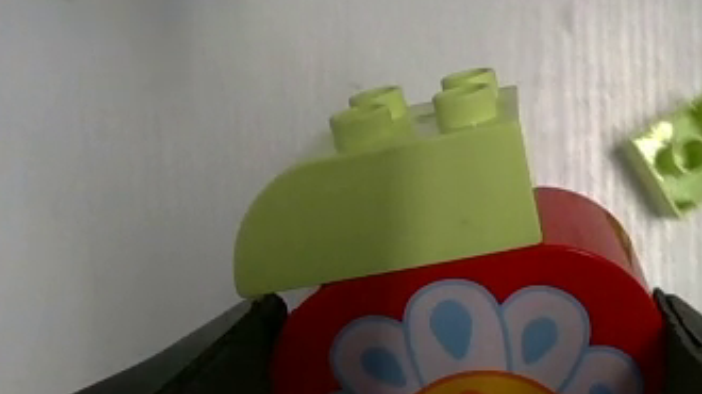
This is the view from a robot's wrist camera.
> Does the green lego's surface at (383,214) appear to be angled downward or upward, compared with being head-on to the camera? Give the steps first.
Normal (right, down, forward): (-0.23, 0.12, -0.97)
Result: Down.
